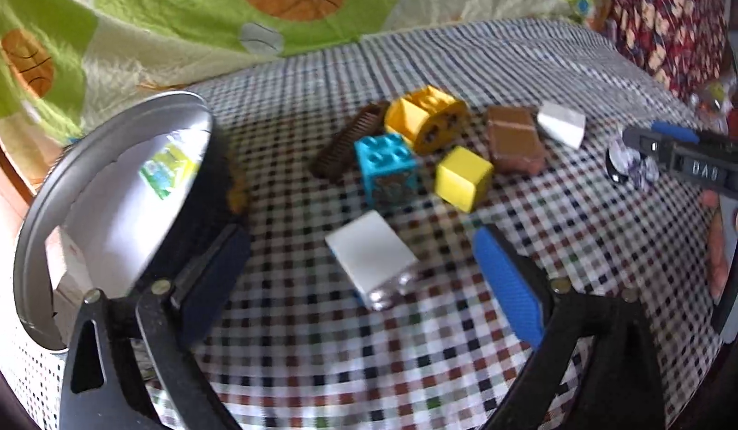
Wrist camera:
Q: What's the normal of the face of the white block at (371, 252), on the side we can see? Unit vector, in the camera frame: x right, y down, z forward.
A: (-0.08, -0.57, -0.82)
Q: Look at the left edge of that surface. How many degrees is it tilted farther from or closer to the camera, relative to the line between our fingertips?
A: 7 degrees farther from the camera
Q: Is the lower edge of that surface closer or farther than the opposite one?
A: closer
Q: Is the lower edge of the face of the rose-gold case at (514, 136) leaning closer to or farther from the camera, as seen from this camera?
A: closer to the camera
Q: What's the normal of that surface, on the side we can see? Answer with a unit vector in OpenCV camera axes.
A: (-0.11, -0.57, -0.81)
